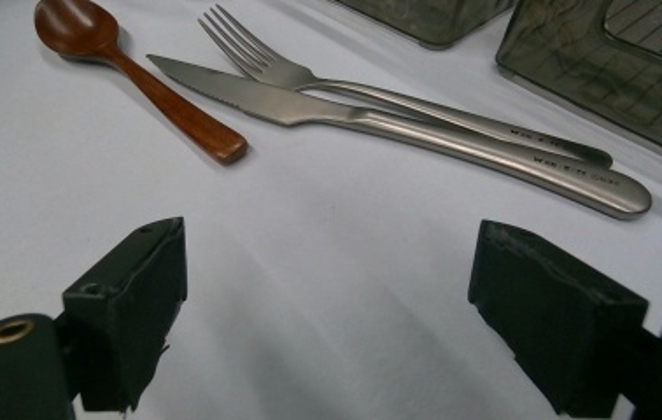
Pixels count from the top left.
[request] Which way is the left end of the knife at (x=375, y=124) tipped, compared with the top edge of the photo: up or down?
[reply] up
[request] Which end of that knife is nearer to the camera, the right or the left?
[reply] right
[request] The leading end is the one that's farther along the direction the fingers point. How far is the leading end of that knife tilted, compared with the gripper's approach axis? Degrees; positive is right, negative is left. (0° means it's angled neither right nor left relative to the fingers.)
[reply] -67
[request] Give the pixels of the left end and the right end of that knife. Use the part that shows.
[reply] (x=145, y=69) and (x=657, y=193)
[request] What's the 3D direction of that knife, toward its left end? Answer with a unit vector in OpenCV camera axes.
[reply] [-0.93, -0.30, 0.21]
